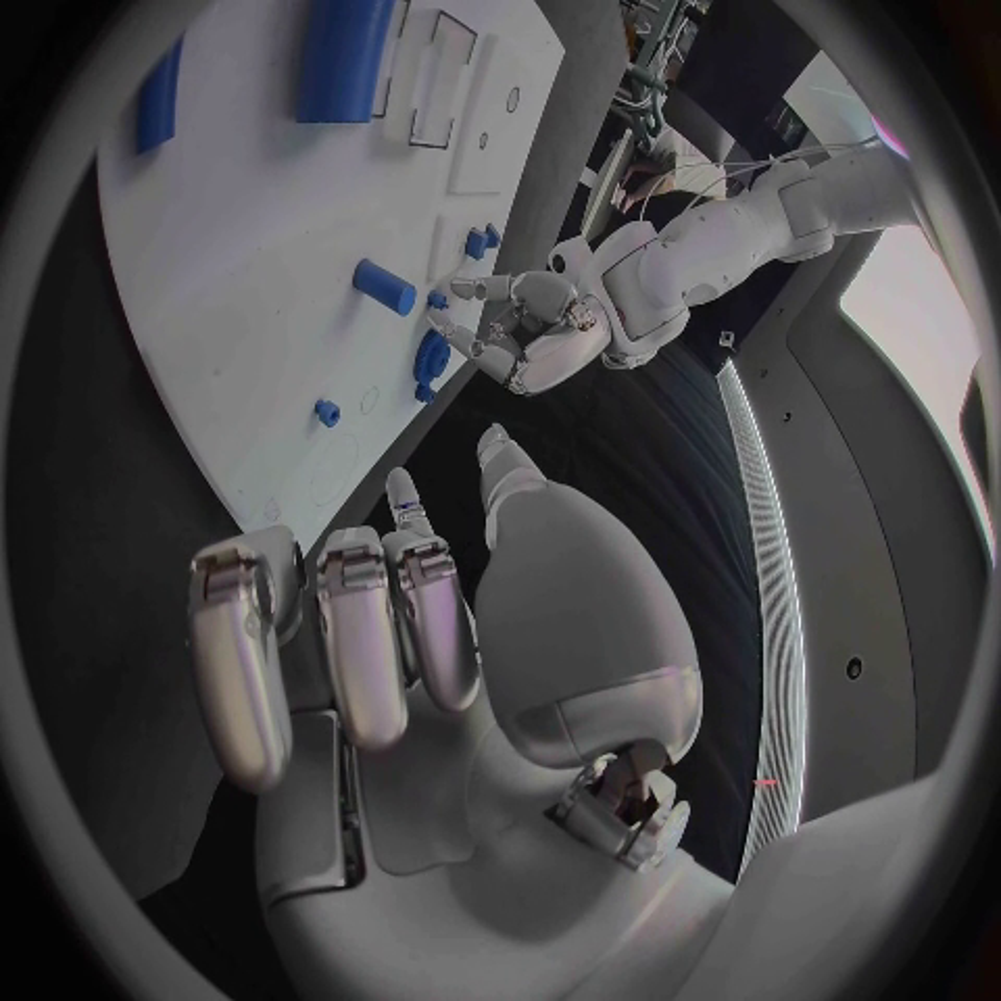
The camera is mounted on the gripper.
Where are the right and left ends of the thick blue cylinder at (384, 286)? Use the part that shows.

(412, 304) and (355, 270)

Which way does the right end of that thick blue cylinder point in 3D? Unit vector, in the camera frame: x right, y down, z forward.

[0.84, 0.54, 0.04]

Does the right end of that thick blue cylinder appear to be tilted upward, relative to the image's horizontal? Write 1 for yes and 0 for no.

0

